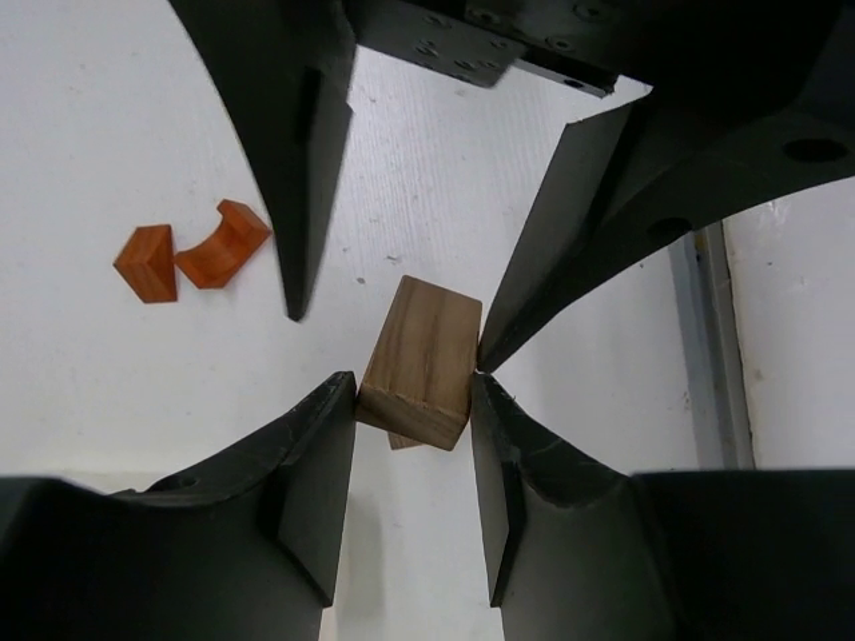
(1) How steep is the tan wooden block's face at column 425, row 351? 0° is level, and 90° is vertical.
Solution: 61°.
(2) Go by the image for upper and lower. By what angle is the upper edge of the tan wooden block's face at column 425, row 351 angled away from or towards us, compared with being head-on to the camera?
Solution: 48° away.
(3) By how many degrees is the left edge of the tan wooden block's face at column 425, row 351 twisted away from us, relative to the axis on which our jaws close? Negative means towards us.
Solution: -16
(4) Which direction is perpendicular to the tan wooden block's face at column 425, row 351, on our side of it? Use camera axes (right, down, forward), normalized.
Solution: [0.26, -0.75, -0.60]
